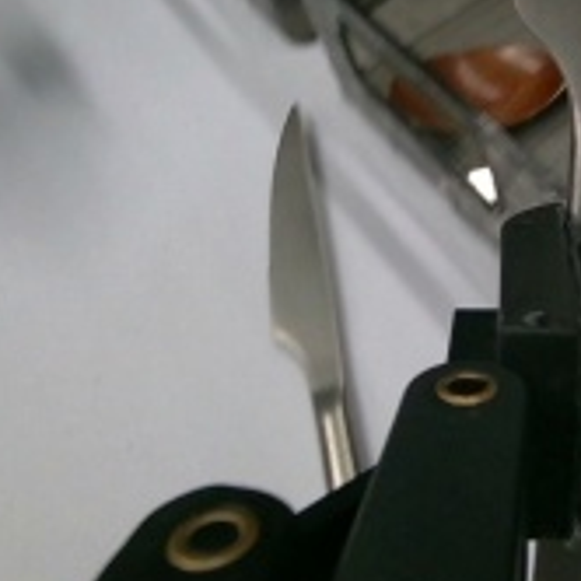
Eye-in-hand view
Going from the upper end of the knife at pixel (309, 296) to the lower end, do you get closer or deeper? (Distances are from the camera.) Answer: closer
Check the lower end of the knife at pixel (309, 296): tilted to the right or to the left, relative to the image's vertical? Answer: to the right
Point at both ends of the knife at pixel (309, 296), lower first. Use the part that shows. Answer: (340, 486) and (279, 111)
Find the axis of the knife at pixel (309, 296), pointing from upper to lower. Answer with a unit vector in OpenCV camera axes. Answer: x=0.13, y=0.85, z=-0.52
